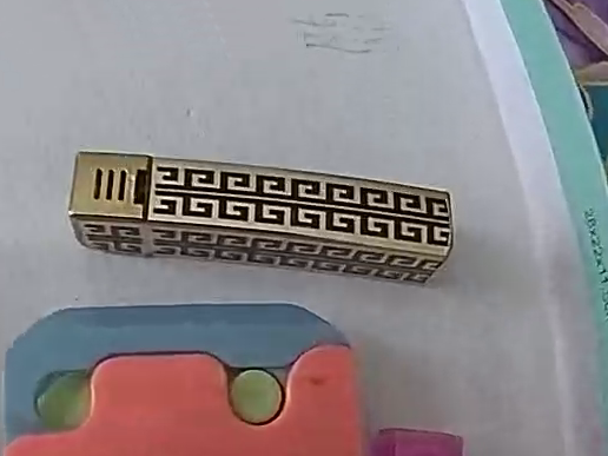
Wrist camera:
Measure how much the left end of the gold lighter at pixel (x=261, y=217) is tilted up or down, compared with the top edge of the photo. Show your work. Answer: Ends: left (x=68, y=199); right (x=452, y=247)
Result: up by 7 degrees
